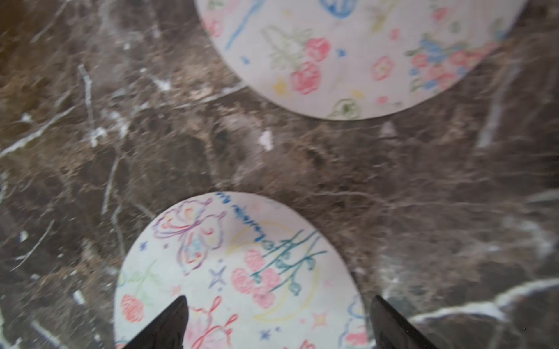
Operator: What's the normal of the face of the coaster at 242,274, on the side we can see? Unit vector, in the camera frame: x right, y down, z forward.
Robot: x=-0.16, y=0.07, z=-0.98
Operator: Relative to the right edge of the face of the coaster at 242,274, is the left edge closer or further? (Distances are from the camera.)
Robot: Further
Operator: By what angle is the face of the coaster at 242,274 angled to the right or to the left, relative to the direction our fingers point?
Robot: Left by 11°
